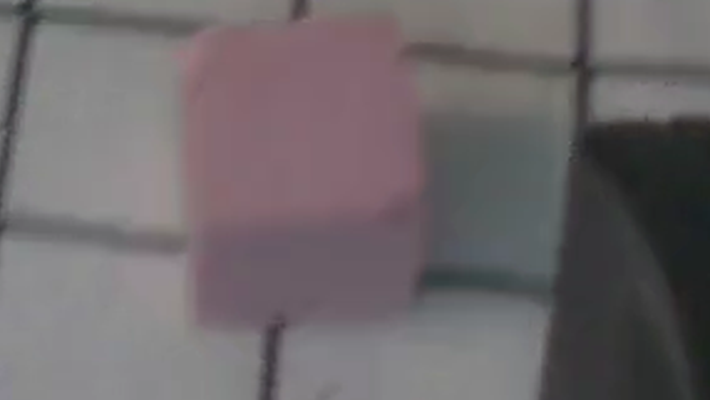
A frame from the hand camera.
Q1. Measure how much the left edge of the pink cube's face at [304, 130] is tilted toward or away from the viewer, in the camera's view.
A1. Toward by 2°.

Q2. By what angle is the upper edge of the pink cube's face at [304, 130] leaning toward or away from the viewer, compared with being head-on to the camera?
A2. Away by 27°.

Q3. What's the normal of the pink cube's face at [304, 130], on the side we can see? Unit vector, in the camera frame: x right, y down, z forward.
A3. x=0.06, y=-0.43, z=-0.90

